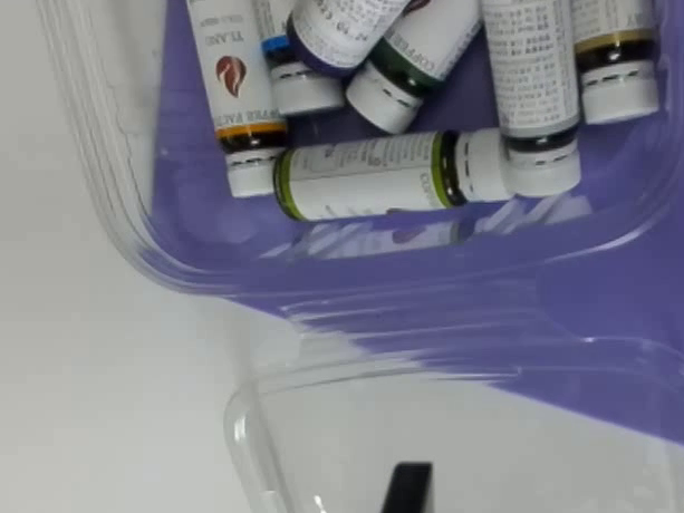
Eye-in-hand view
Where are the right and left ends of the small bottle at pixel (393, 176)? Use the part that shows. (509, 163) and (274, 189)
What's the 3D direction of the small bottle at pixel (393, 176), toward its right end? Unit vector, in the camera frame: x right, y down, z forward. (0.88, -0.08, -0.47)
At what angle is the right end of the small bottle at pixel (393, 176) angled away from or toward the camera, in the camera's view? toward by 24°
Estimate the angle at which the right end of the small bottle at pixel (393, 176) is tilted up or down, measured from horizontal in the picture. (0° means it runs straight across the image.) up by 6°
